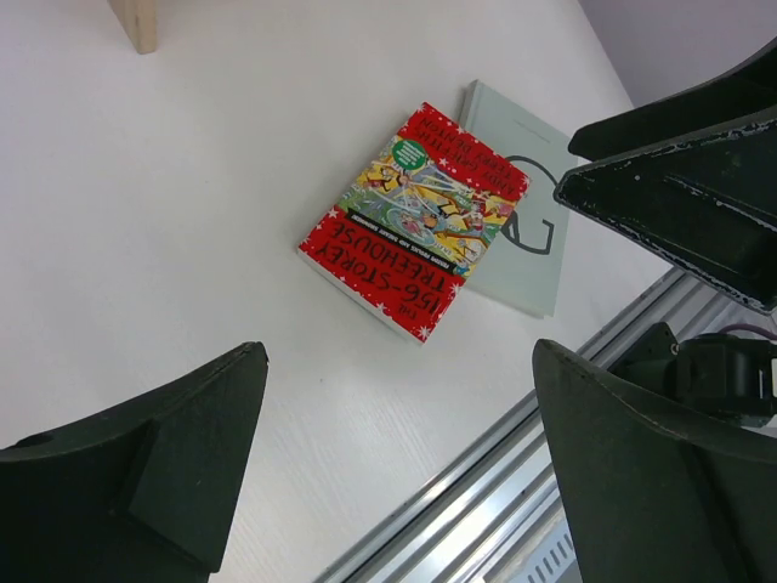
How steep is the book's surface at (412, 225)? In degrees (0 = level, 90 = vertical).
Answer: 12 degrees
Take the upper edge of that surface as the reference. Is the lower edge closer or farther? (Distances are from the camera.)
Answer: closer
